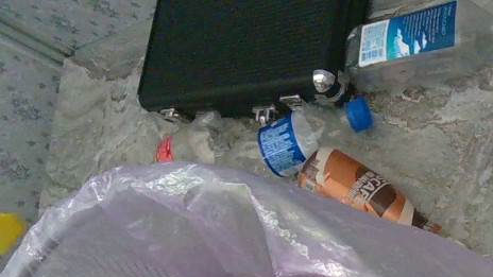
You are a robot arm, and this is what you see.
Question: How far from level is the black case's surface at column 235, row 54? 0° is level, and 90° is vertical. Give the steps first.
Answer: Normal (right, down, forward): (-0.65, -0.34, -0.68)
Up: (-0.65, -0.36, -0.67)
Result: 1 degree.

